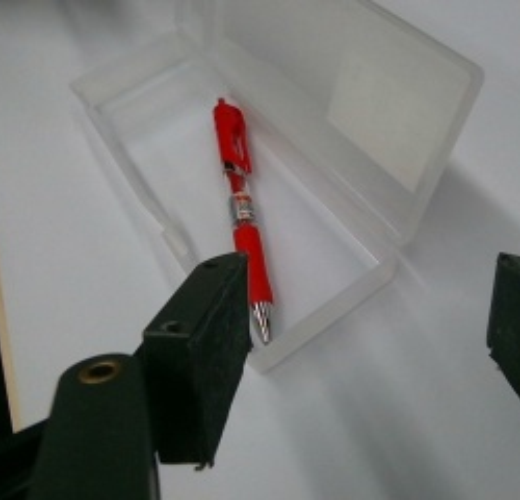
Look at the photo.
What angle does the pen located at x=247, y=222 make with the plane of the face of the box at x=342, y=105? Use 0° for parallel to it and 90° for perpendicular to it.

19 deg

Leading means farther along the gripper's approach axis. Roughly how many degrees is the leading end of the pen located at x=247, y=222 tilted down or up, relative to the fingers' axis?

up by 39 deg

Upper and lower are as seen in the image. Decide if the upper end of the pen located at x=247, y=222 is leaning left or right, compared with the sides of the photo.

left

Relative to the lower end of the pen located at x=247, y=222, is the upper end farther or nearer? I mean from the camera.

farther

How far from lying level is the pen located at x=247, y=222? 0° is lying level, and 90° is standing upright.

1 deg

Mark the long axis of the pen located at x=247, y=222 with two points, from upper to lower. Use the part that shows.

x=223, y=98 and x=270, y=342

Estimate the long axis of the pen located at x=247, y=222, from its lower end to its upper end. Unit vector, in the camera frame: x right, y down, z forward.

[-0.17, -0.82, 0.55]

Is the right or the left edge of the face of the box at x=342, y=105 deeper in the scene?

left

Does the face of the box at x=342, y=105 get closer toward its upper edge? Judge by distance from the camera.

yes

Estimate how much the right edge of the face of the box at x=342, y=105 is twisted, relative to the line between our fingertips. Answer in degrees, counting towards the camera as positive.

53

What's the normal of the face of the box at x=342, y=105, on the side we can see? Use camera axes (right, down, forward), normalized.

[-0.86, 0.28, -0.42]

